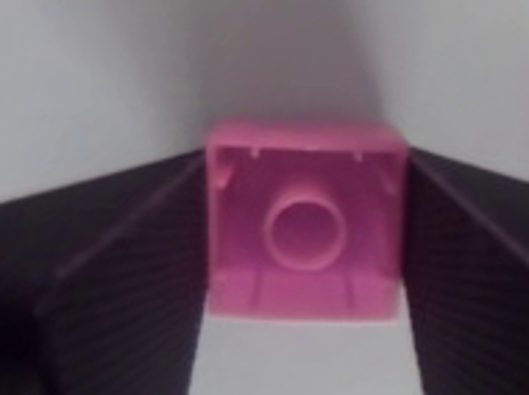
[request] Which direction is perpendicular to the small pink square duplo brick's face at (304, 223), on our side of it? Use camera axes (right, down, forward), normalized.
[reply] (-0.08, 0.31, -0.95)
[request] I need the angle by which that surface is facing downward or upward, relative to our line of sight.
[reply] downward by 20 degrees
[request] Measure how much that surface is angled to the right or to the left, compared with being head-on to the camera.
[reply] to the left by 1 degree
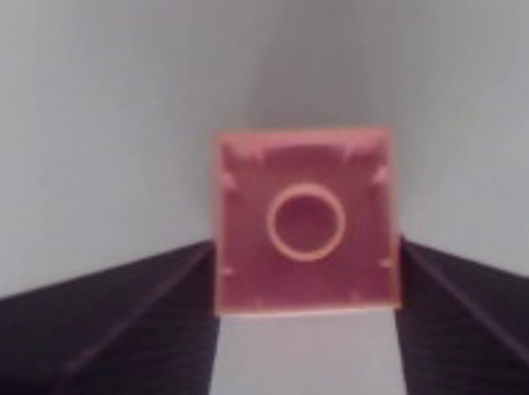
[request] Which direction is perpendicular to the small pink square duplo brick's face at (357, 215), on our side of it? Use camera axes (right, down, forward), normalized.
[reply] (-0.10, -0.17, -0.98)
